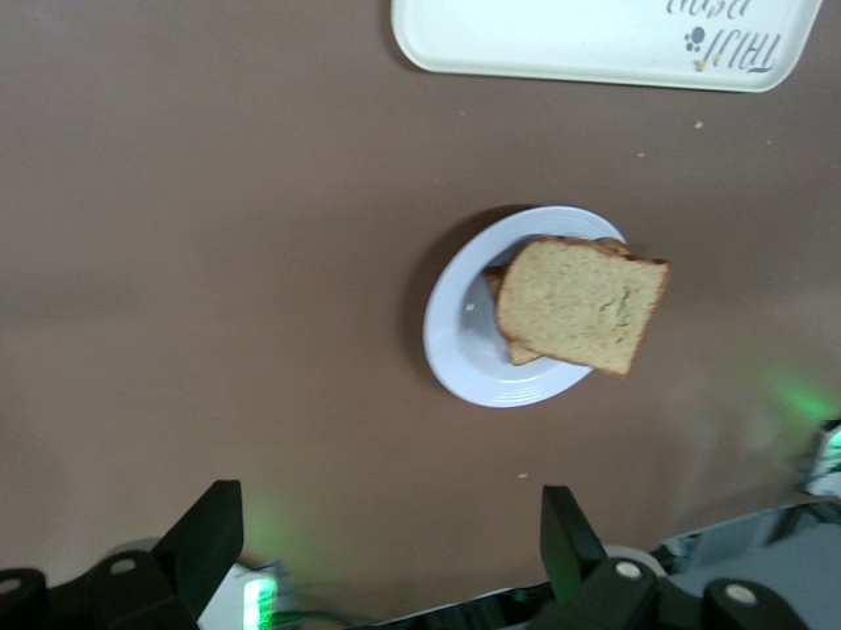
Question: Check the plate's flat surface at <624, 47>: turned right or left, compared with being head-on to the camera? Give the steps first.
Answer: Normal (right, down, forward): [0.25, 0.47, -0.85]
Result: right

